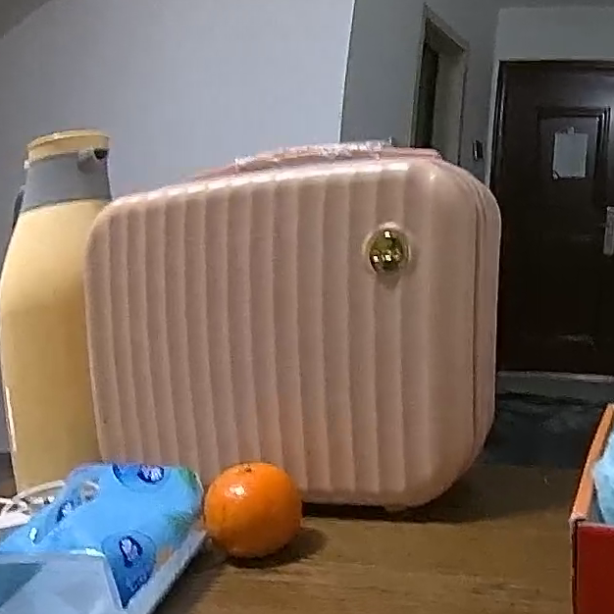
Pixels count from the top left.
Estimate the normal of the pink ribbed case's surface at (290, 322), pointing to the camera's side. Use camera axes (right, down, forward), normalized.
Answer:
(-0.41, 0.09, -0.91)
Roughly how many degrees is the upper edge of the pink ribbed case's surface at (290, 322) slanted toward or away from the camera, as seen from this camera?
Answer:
Toward the camera by 7°
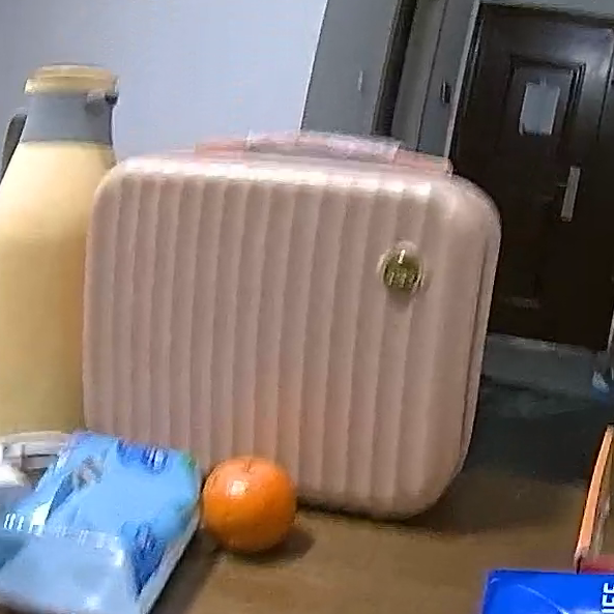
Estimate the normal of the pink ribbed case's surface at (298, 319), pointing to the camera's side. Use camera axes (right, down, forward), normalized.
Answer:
(-0.34, 0.14, -0.93)
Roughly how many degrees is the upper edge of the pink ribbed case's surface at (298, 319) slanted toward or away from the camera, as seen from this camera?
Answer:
Toward the camera by 9°
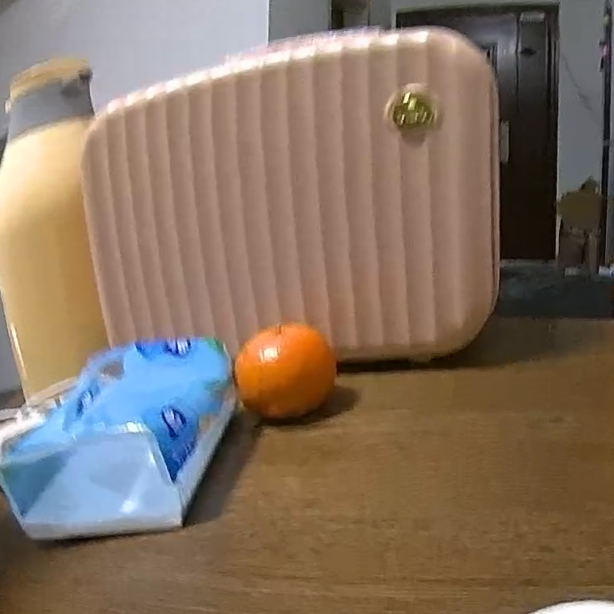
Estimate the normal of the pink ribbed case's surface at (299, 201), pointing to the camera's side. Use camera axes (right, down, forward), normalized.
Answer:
(-0.29, 0.26, -0.92)
